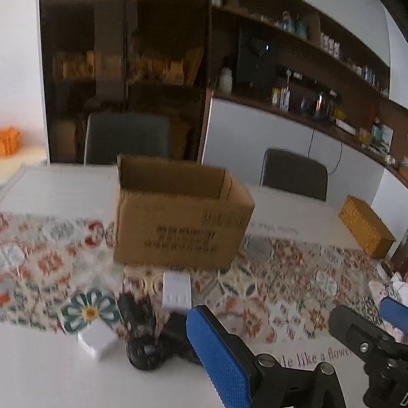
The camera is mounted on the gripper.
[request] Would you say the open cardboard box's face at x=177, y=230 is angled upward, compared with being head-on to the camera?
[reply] No.
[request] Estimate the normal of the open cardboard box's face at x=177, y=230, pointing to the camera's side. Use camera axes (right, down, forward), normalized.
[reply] x=0.20, y=0.53, z=-0.82
